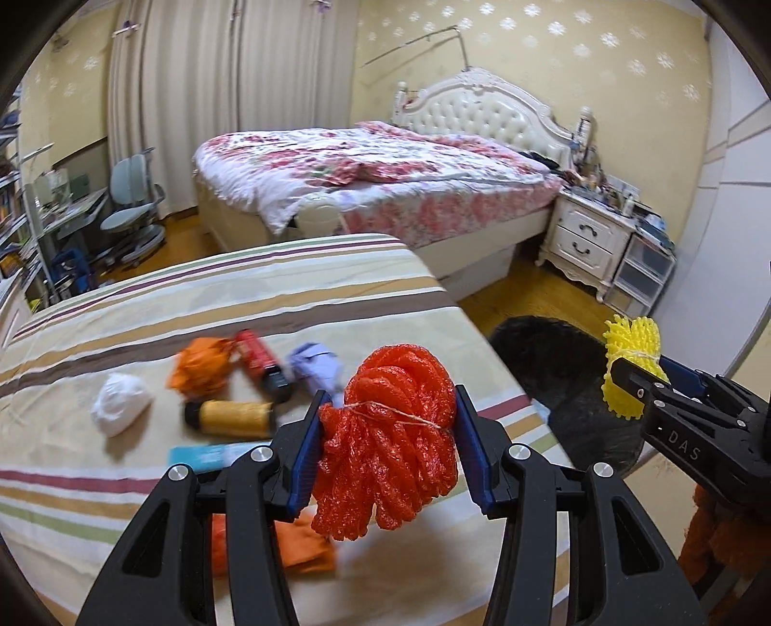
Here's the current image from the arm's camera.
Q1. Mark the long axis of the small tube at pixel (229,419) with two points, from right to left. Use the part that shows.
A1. (275,423) and (183,412)

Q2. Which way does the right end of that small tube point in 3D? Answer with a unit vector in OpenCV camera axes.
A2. x=1.00, y=0.01, z=0.06

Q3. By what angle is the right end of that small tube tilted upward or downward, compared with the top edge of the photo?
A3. 7 degrees down.

